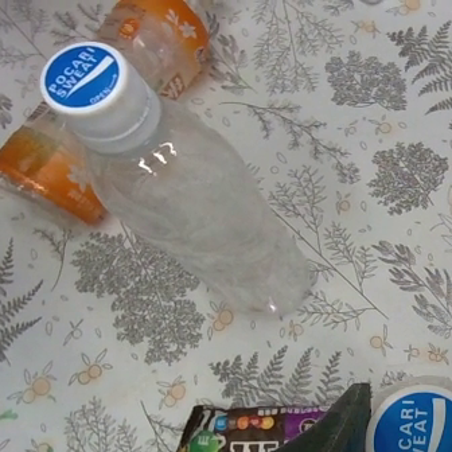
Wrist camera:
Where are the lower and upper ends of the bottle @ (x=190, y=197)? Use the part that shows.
(x=296, y=307) and (x=54, y=55)
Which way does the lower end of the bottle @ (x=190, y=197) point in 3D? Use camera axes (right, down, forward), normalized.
[0.45, 0.50, 0.74]
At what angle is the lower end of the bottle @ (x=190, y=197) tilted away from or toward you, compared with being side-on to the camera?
away by 47°
